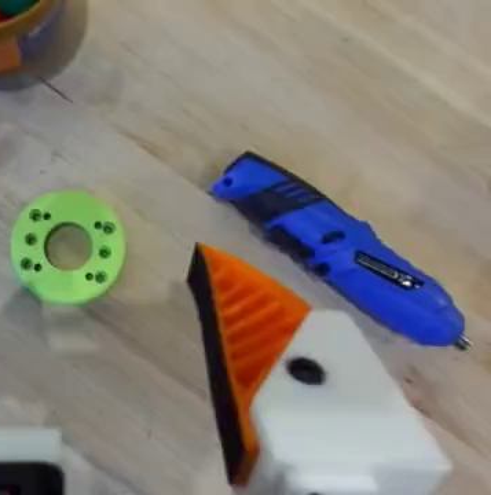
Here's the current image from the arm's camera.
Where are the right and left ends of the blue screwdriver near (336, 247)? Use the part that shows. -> (464, 350) and (230, 162)
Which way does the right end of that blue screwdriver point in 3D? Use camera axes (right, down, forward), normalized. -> [0.74, 0.66, 0.12]
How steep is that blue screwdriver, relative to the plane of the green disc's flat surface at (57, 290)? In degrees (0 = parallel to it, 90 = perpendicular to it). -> 3°.
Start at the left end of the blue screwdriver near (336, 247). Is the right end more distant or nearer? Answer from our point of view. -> More distant.
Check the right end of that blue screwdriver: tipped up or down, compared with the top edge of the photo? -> Down.
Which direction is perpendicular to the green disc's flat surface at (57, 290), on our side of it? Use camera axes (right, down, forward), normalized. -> [0.33, -0.13, -0.93]
